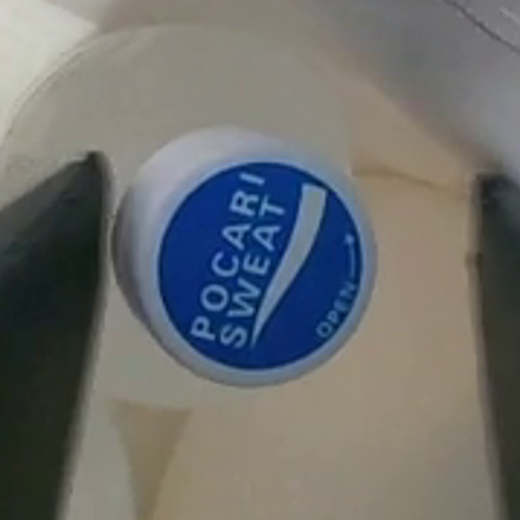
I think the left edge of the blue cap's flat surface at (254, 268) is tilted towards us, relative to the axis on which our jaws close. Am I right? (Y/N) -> Y
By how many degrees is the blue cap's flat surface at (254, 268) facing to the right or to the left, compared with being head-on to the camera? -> 11 deg to the right
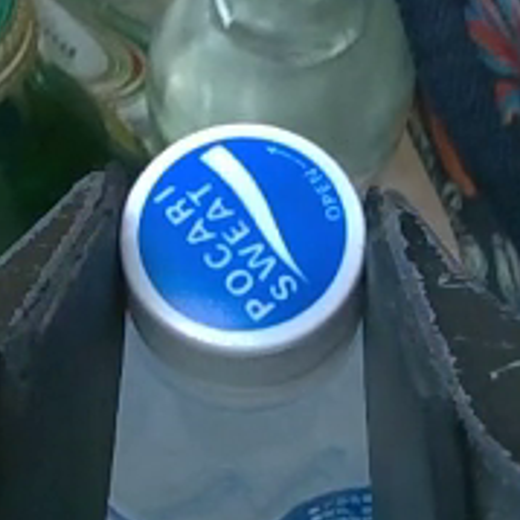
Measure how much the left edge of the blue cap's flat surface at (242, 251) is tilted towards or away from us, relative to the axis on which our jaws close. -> 1 deg towards us
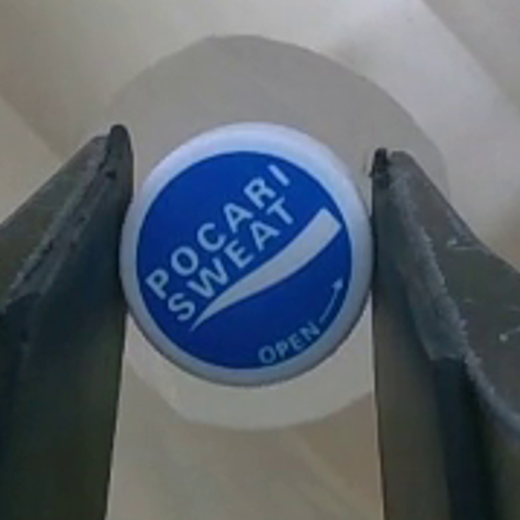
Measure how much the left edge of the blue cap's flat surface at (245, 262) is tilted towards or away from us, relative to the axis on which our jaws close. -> 0 deg
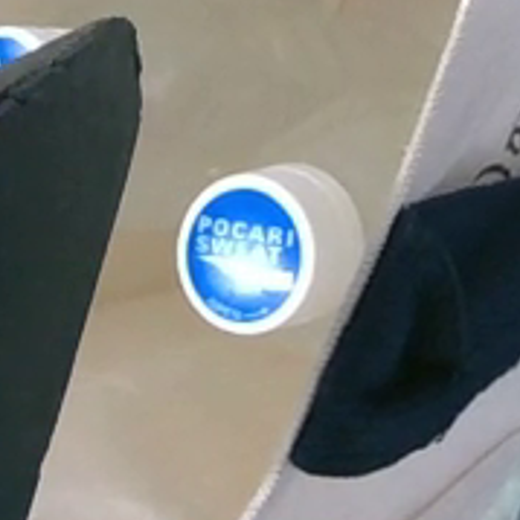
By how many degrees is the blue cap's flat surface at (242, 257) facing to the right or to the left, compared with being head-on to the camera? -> 27 deg to the left
